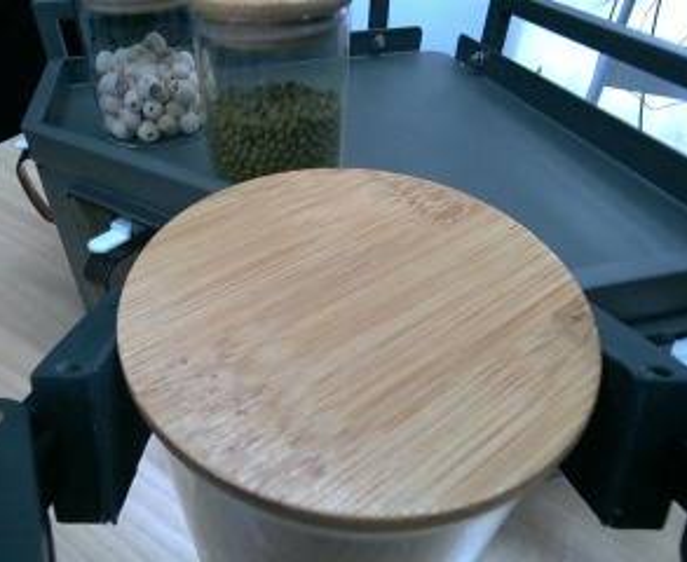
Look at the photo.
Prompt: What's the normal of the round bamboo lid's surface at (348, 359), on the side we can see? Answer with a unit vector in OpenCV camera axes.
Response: [0.08, -0.72, -0.69]

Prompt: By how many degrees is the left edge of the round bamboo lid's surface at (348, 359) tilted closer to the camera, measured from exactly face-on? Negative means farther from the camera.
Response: 7

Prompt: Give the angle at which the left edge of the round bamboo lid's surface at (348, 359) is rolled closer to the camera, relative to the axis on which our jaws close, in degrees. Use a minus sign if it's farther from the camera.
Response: 0

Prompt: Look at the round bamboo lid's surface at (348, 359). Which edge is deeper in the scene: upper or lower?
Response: The upper edge

